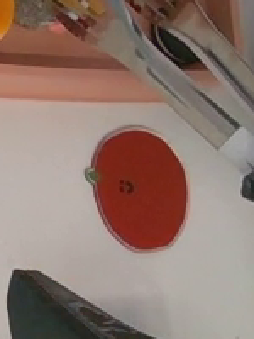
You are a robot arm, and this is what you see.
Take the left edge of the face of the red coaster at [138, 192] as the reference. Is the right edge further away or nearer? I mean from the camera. further away
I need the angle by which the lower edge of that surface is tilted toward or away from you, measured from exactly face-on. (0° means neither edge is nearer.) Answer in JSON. {"direction": "toward", "degrees": 12}
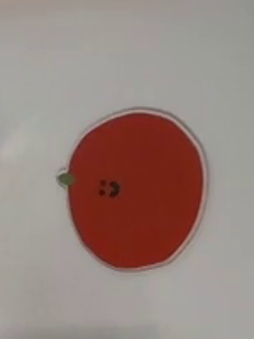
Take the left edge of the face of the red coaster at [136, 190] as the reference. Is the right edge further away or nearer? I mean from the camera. nearer
